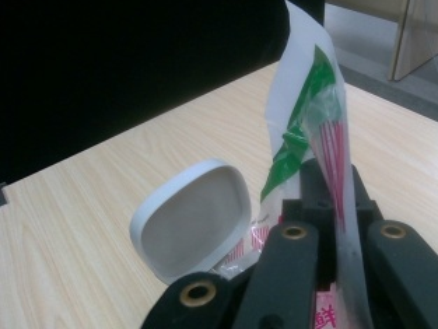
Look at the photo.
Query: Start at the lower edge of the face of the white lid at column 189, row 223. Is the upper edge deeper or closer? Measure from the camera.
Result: closer
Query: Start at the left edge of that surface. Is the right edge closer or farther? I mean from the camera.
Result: farther
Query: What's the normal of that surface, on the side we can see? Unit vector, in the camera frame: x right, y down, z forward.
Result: (0.66, 0.44, -0.61)
